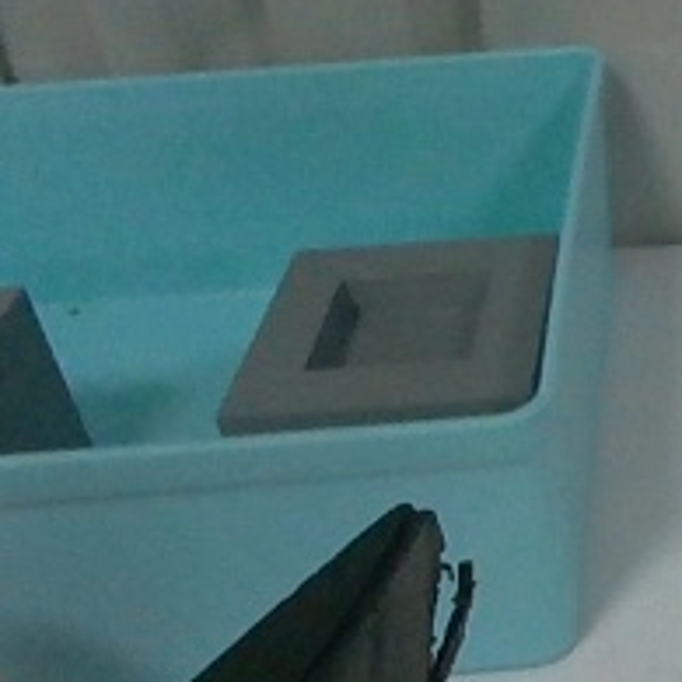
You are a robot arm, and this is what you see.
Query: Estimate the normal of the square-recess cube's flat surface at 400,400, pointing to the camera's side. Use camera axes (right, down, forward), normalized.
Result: x=-0.22, y=-0.80, z=-0.56
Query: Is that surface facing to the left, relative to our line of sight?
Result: Yes.
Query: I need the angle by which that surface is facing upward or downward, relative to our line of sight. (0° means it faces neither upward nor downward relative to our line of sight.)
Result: Upward by 52°.
